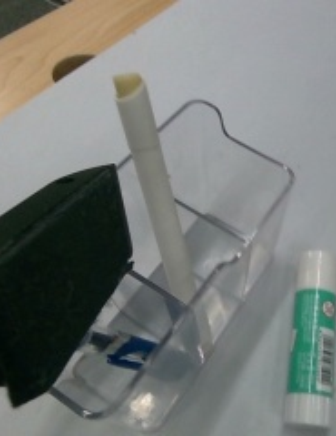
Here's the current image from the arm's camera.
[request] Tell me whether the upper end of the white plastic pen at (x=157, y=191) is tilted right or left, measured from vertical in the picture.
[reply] Left
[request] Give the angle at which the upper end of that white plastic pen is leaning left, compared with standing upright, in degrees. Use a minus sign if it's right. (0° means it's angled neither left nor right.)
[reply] 1
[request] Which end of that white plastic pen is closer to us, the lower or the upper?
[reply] The upper end
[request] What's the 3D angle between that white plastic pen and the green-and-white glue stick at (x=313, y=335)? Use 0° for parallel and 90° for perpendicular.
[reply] 65 deg
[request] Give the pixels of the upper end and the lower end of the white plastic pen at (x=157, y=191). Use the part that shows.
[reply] (x=125, y=74) and (x=187, y=300)
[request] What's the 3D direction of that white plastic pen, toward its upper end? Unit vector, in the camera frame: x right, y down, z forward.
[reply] (-0.22, -0.85, -0.48)
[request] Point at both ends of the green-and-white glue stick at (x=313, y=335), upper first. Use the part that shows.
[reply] (x=321, y=251) and (x=304, y=428)
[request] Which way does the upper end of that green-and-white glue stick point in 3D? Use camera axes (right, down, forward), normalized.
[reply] (0.27, -0.84, 0.47)
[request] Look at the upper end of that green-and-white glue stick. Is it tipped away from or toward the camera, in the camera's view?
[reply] Away from the camera
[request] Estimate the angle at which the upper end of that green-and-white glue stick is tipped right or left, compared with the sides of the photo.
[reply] 5 deg right
